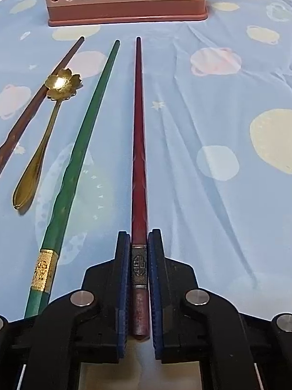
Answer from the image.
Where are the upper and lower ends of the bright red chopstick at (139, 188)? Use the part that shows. (138, 37) and (140, 339)
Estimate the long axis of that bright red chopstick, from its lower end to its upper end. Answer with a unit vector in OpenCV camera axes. [-0.02, -0.80, 0.60]
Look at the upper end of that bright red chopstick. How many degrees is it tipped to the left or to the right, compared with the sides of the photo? 0 deg
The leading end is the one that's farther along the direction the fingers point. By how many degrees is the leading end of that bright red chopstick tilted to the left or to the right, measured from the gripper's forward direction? 1 deg left
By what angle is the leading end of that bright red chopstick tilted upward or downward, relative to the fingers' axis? 33 deg up
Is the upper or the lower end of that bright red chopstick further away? Upper
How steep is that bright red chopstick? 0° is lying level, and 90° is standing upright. 3 deg
